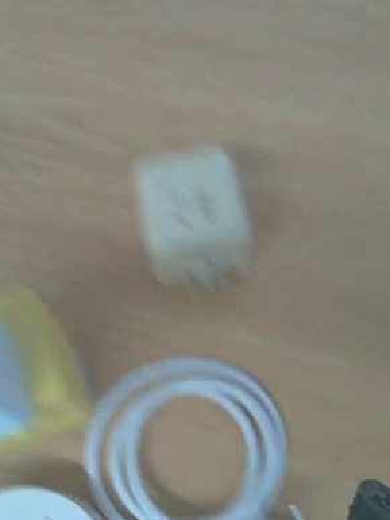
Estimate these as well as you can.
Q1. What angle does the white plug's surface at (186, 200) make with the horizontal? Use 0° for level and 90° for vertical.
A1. 1 deg

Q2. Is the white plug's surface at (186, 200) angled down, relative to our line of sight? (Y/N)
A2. N

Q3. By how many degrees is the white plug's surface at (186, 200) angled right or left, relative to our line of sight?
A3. 4 deg left

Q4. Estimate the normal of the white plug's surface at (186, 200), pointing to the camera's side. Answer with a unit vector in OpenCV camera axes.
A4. (-0.04, -0.42, -0.91)

